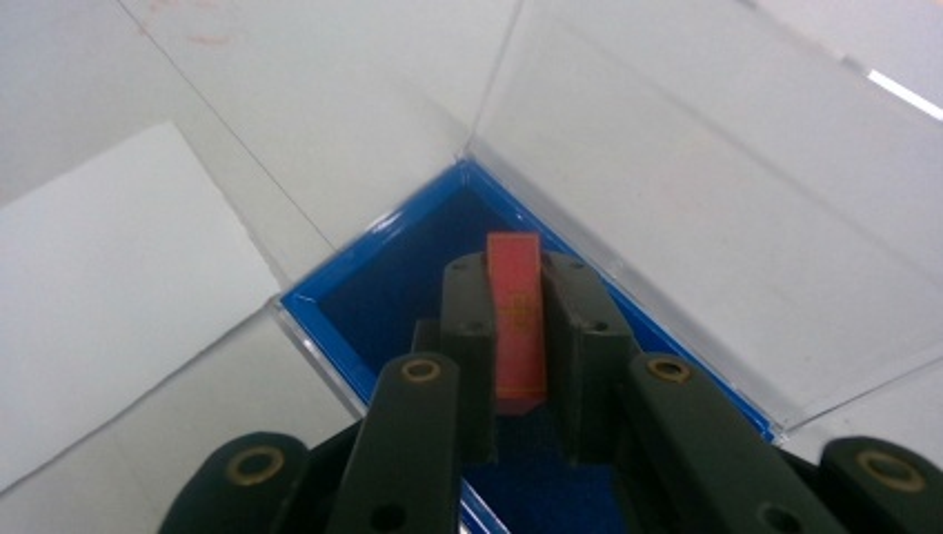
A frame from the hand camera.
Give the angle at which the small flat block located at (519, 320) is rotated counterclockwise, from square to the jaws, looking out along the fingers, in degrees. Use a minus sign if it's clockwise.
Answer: 3
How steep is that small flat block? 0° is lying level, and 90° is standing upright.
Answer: 1°.
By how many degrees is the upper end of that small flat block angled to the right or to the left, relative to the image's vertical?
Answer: 5° left.
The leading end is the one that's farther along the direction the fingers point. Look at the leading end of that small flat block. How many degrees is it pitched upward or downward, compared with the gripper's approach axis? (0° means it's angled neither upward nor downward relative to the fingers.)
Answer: 47° up.
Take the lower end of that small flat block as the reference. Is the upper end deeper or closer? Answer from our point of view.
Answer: Deeper.
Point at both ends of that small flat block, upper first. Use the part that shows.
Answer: (512, 231) and (527, 414)
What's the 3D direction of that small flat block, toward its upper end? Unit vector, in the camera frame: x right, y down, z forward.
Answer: x=-0.03, y=-0.90, z=0.43
